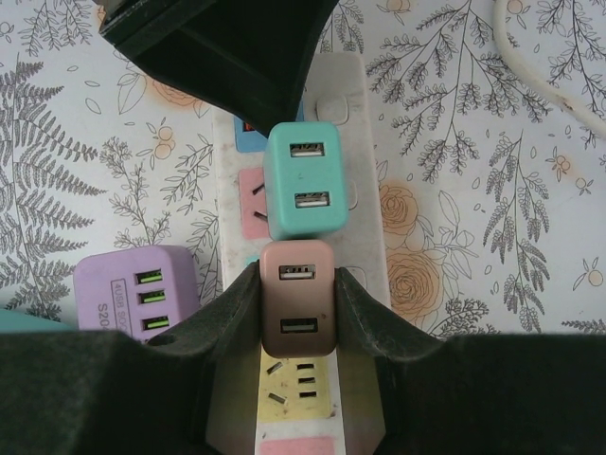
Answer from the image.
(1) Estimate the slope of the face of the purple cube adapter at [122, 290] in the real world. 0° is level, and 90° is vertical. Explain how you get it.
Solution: Normal (right, down, forward): x=-0.02, y=-0.08, z=-1.00
Up: x=-0.02, y=-0.08, z=-1.00
Result: 0°
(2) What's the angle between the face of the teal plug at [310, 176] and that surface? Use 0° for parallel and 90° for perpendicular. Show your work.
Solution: Normal (right, down, forward): x=0.09, y=-0.14, z=-0.99
Other normal: x=-0.02, y=-0.08, z=-1.00
Result: 7°
